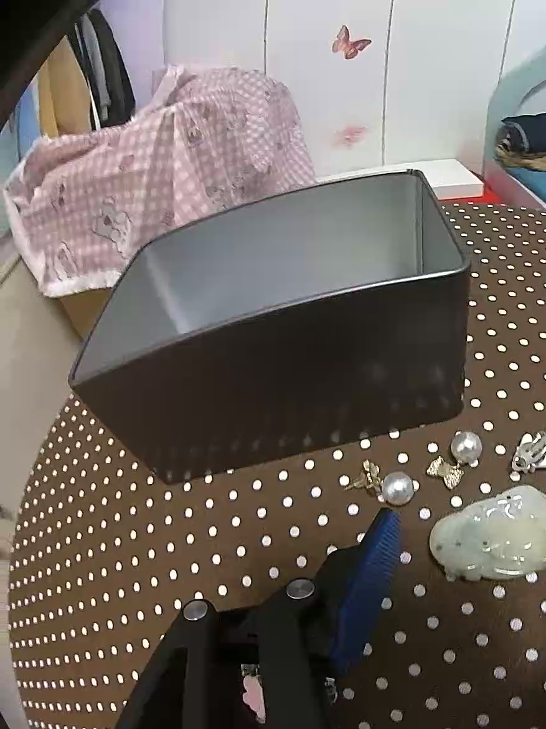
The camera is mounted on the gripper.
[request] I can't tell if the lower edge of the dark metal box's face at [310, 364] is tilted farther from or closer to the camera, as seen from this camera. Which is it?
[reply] farther
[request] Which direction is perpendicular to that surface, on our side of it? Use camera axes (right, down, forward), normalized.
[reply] x=-0.04, y=0.70, z=-0.71
